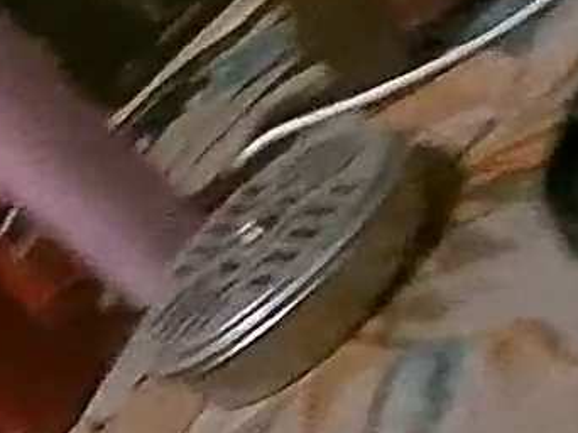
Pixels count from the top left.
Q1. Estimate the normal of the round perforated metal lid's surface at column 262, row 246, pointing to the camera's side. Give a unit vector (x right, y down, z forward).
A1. x=-0.63, y=-0.69, z=-0.36

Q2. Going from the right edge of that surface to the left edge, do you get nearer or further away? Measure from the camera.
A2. Further away

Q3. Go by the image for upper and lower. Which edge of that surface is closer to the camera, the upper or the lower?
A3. The lower edge

